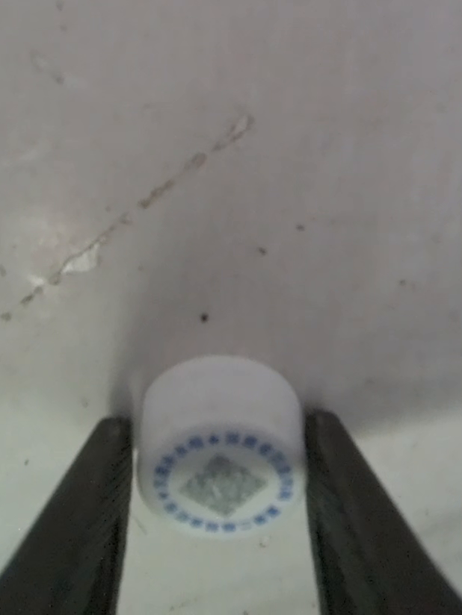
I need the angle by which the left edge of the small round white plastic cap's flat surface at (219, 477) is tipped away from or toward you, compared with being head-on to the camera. 0°
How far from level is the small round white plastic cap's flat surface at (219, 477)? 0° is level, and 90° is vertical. 4°
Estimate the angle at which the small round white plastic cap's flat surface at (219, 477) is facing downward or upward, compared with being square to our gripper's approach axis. up by 5°
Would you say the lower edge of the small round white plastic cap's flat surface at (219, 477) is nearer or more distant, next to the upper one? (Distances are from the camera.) more distant
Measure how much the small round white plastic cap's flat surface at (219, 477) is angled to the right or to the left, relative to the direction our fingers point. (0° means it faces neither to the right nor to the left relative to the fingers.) 0°
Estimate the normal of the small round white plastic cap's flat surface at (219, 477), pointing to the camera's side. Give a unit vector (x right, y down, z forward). x=0.02, y=0.60, z=-0.80
